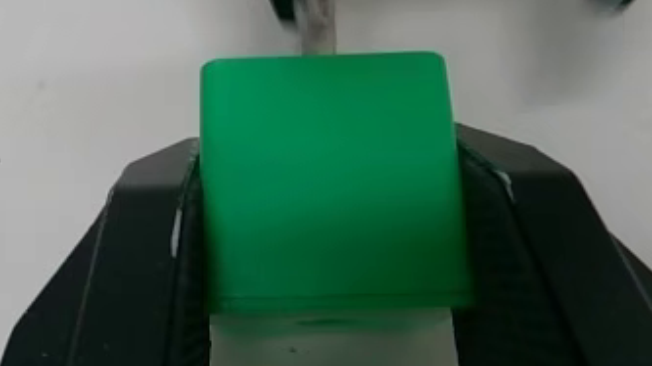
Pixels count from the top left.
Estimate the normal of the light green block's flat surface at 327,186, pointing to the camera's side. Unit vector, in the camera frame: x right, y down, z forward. (0.03, -0.25, -0.97)
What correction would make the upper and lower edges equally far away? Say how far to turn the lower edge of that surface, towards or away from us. Turn it 14° away from us
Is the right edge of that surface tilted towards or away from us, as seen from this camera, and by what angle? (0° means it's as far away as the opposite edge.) 2° away
